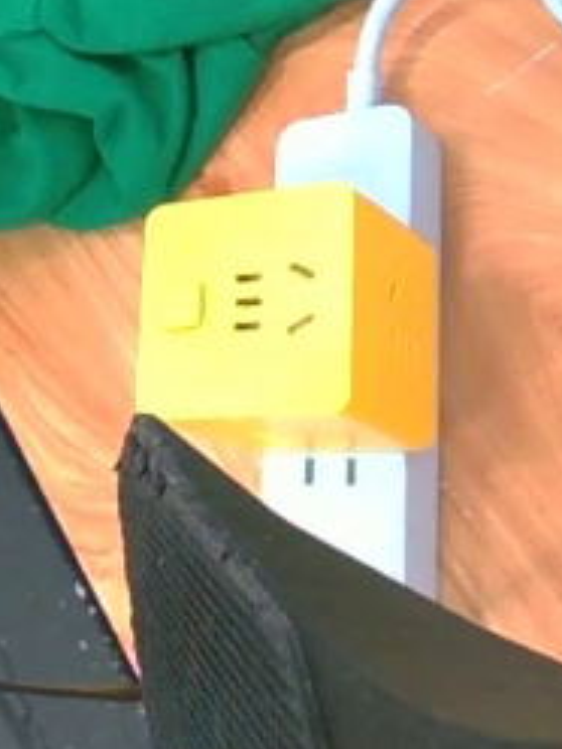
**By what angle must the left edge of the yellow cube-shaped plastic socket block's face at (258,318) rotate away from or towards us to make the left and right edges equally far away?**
turn it 26° towards us

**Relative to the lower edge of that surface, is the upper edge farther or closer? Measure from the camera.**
farther

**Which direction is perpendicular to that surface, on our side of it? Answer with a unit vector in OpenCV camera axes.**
x=-0.42, y=-0.19, z=-0.89

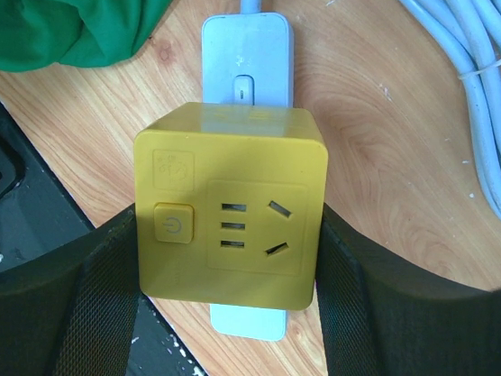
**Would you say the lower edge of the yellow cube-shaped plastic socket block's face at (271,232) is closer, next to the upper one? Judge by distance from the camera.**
no

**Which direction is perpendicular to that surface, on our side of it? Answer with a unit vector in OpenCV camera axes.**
x=-0.08, y=0.31, z=-0.95

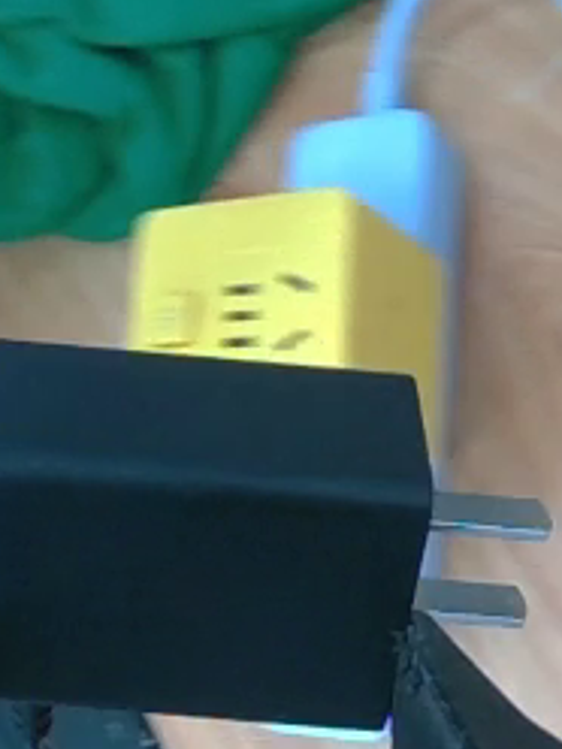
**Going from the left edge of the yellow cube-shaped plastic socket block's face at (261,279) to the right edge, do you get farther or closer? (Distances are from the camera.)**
closer

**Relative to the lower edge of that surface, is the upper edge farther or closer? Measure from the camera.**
farther

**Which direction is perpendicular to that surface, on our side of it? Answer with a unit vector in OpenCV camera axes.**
x=-0.48, y=-0.21, z=-0.85

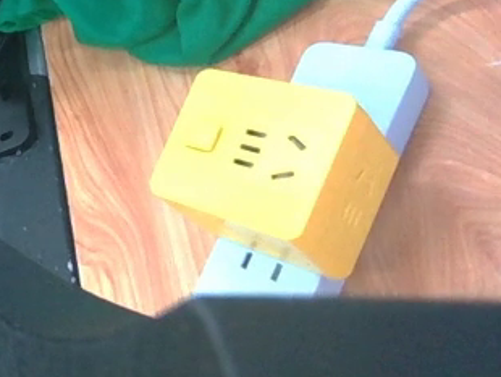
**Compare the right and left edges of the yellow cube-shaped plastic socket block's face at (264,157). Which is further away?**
left

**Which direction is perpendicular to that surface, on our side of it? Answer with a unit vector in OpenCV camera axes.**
x=-0.30, y=-0.30, z=-0.91

